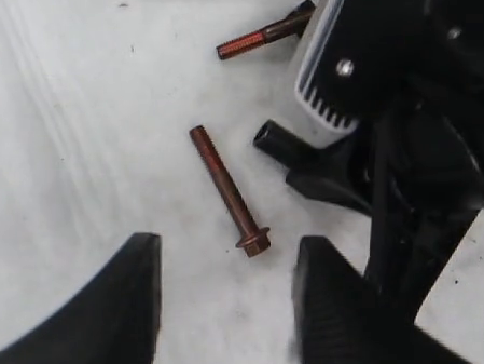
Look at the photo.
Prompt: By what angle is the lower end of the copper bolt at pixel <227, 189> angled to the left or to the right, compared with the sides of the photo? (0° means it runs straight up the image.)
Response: 28 degrees right

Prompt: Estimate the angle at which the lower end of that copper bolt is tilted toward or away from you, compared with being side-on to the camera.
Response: 1 degree away

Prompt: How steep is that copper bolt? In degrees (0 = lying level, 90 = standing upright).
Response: 4 degrees

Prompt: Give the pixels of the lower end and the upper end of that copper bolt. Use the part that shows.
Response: <261, 252> and <195, 127>

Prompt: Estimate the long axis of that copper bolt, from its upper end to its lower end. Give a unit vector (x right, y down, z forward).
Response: x=0.47, y=0.88, z=0.02

